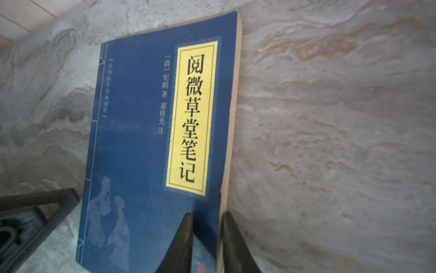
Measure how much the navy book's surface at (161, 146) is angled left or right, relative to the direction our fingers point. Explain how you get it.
Normal (right, down, forward): [-0.34, -0.07, -0.94]
Fingers: [-0.04, -0.46, 0.89]
Result: 26° left

